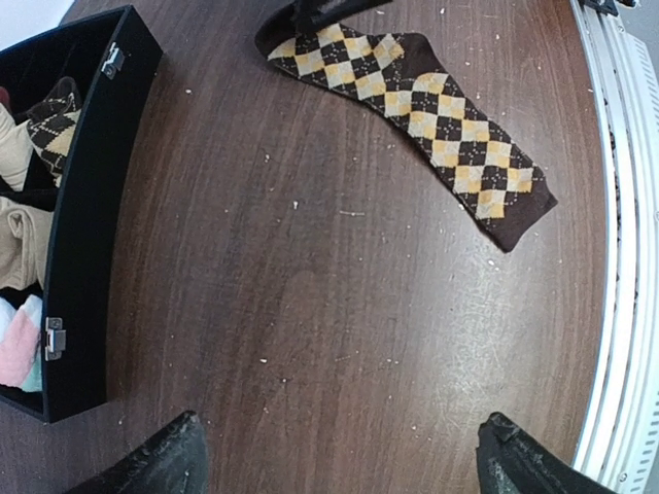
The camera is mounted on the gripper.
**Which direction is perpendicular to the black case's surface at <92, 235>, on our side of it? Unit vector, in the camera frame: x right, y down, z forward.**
x=1.00, y=0.06, z=-0.03

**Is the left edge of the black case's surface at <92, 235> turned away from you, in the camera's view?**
no

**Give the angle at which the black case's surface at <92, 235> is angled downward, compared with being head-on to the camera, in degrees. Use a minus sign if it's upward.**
3

